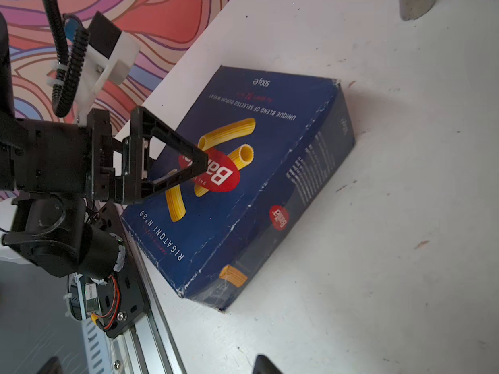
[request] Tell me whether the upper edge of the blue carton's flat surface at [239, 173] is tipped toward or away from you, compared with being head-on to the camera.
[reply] Away.
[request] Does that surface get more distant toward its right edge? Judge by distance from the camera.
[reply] No.
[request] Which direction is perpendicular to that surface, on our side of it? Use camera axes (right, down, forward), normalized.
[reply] (-0.39, -0.47, -0.79)
